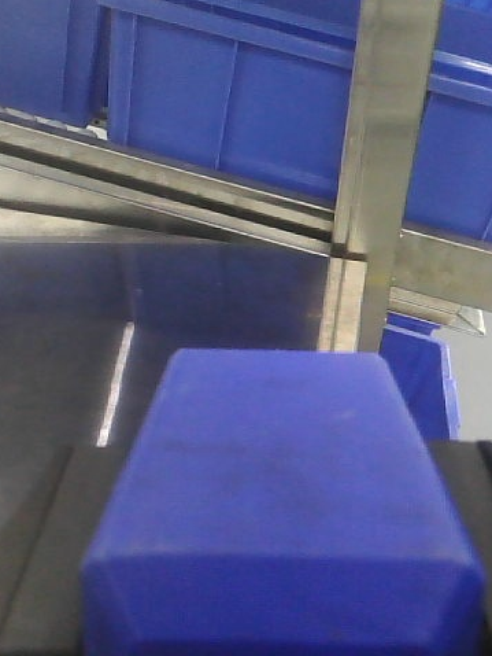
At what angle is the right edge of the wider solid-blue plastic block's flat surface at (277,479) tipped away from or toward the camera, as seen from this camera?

1 degree toward the camera

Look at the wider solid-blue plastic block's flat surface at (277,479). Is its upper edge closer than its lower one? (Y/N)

N

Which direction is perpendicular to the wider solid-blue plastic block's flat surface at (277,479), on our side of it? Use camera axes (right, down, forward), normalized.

x=-0.02, y=-0.93, z=-0.38

